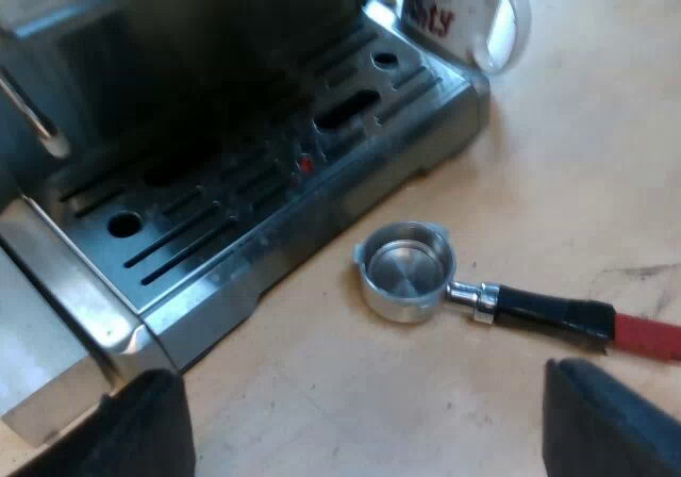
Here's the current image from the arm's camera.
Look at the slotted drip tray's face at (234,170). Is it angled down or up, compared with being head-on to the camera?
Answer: Up.
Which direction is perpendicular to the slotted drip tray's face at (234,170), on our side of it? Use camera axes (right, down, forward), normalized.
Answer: (0.05, -0.59, -0.81)
